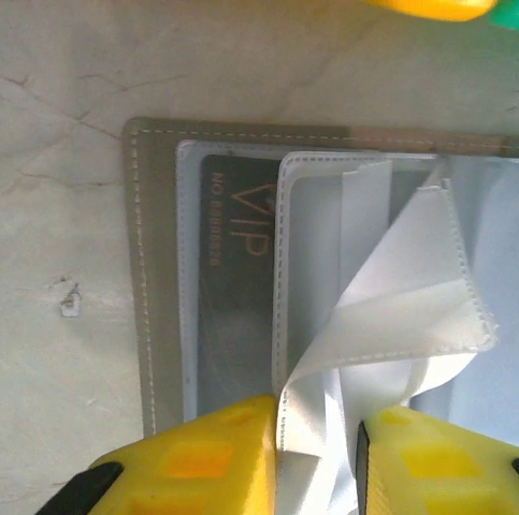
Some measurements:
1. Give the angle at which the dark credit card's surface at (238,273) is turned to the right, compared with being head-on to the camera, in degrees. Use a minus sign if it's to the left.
-5
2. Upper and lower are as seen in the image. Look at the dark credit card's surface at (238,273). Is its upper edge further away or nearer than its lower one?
nearer
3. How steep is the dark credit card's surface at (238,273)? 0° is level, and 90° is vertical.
5 degrees
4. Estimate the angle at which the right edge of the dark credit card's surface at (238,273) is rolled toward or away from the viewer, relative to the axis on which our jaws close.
away by 5 degrees
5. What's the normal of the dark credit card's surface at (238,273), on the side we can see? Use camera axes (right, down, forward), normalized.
x=-0.03, y=0.26, z=-0.96
